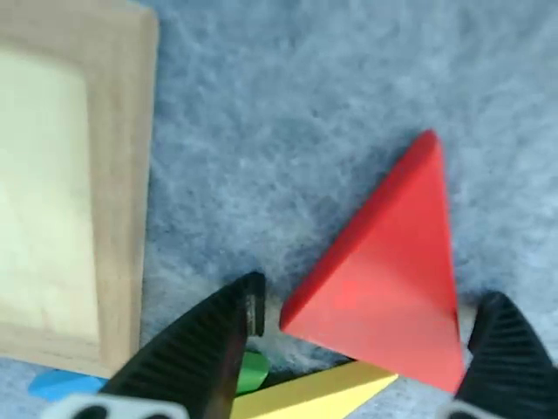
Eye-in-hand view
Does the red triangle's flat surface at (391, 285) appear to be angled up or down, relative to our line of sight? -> down
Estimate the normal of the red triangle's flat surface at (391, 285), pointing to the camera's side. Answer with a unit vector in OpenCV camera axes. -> [-0.06, 0.60, -0.79]
